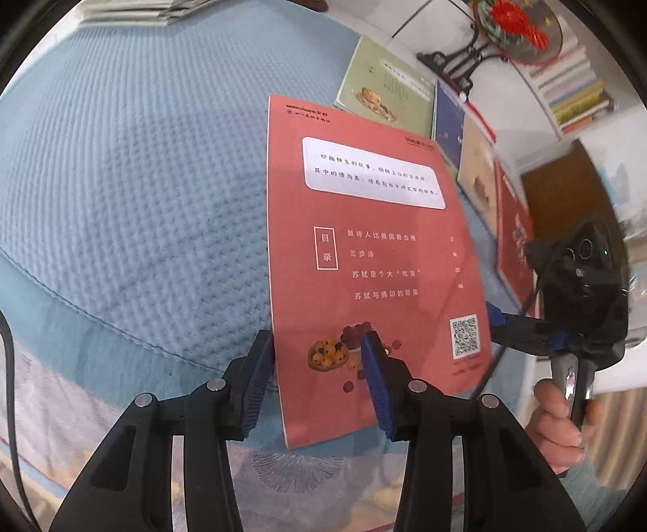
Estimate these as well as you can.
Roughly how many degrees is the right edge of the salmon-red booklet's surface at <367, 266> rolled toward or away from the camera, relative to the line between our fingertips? 20° away
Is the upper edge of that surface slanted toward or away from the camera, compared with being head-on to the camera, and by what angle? 15° away
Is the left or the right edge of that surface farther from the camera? Right
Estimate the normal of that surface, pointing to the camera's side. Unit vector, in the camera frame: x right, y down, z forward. x=0.38, y=-0.22, z=-0.90
